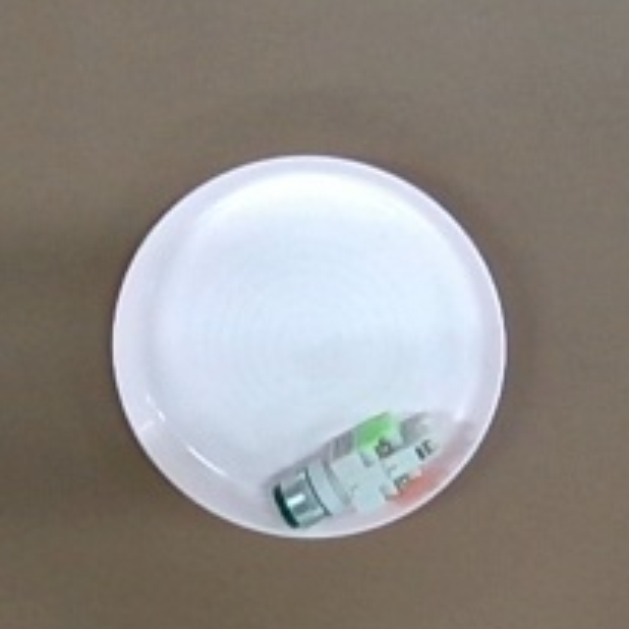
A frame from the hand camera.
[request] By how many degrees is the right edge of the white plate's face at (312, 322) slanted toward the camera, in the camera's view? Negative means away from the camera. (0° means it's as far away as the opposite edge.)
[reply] 3
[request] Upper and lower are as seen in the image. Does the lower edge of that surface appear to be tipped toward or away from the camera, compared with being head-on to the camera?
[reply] away
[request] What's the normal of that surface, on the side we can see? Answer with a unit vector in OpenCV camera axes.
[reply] x=-0.04, y=0.20, z=-0.98
